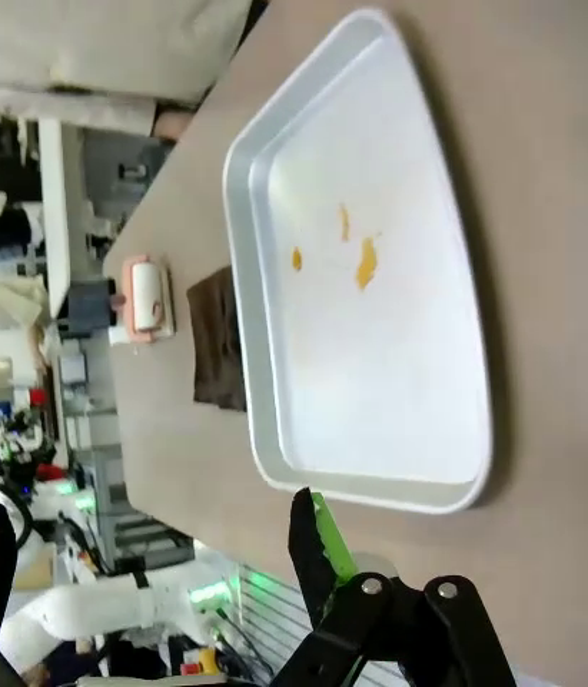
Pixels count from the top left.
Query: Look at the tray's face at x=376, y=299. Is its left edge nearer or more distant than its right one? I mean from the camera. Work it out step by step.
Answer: Normal (right, down, forward): (-0.84, 0.05, -0.54)
Result: More distant
